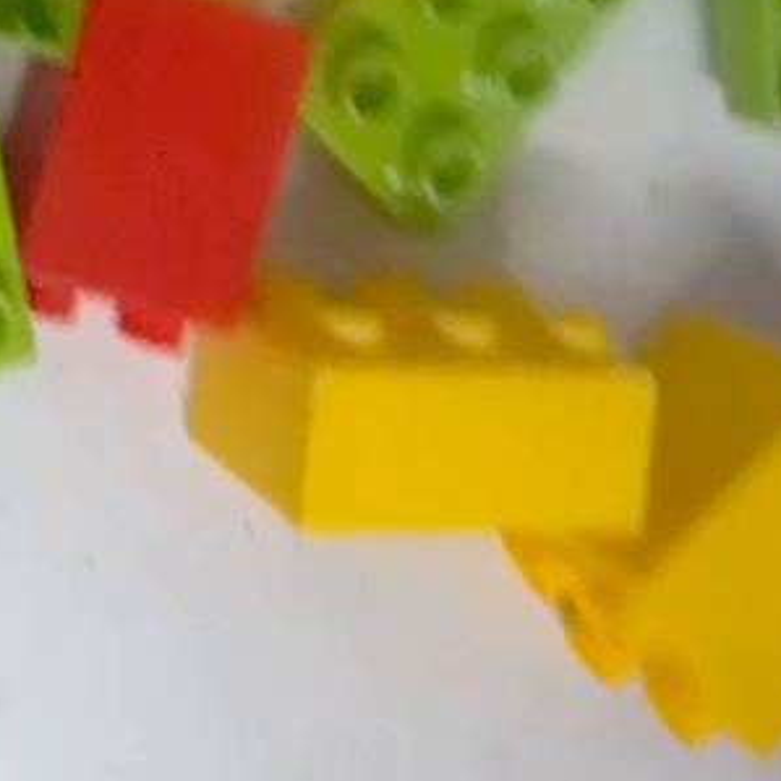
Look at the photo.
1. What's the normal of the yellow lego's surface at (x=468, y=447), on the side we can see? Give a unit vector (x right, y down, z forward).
[0.49, 0.33, -0.81]
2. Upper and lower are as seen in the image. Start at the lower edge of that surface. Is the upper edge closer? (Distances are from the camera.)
yes
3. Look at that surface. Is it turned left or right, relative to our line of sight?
right
